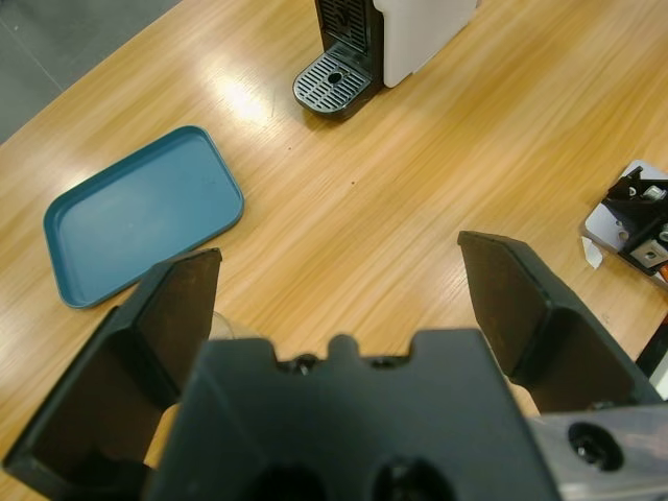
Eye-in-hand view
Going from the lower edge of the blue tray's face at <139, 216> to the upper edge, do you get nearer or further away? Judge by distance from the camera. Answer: Further away
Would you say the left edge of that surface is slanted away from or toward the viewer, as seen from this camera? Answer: Away
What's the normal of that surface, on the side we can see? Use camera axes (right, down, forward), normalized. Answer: (-0.14, -0.36, -0.92)
